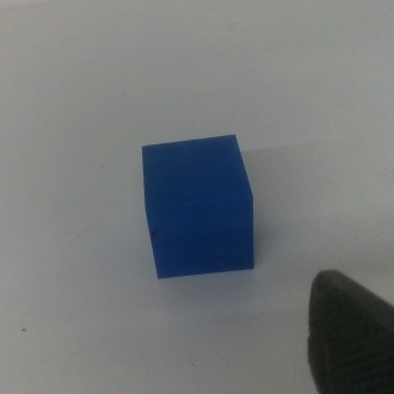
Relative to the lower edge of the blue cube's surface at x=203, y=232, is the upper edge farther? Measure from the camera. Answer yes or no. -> no
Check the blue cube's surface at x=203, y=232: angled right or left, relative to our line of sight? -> right
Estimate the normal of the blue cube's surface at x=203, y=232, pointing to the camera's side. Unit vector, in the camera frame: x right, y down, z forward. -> x=0.13, y=0.70, z=-0.70
